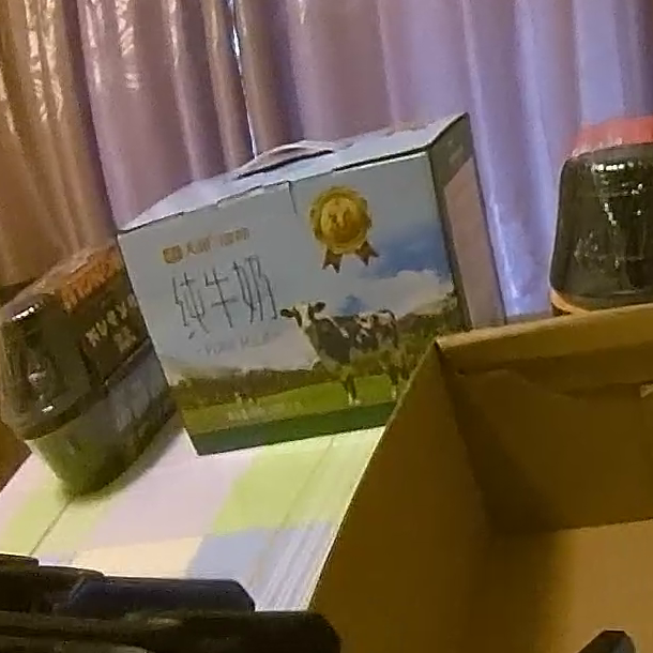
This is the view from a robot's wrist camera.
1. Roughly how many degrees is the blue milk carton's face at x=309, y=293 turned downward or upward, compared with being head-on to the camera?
25° downward
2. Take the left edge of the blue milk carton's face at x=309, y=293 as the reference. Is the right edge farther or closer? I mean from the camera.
closer
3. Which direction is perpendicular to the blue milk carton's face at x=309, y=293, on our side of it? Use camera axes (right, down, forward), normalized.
(-0.34, 0.43, -0.84)
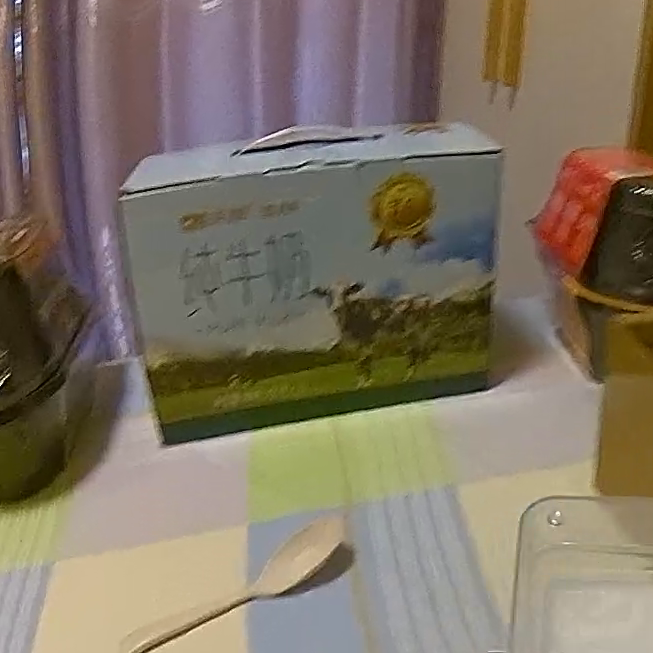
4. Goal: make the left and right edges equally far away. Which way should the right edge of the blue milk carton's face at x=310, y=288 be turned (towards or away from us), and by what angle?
turn it 5° towards us
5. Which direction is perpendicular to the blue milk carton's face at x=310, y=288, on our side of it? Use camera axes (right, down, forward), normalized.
(0.11, 0.40, -0.91)
